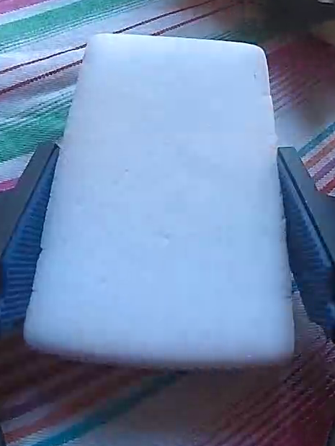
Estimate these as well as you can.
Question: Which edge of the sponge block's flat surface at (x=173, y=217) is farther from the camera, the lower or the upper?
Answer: The upper edge.

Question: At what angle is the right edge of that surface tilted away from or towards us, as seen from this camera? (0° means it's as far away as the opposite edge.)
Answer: Away from us by 4°.

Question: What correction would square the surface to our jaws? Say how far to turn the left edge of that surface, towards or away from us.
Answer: Turn it away from us by 2°.

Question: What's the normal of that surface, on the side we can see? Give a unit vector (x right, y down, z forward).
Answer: x=0.06, y=-0.39, z=-0.92

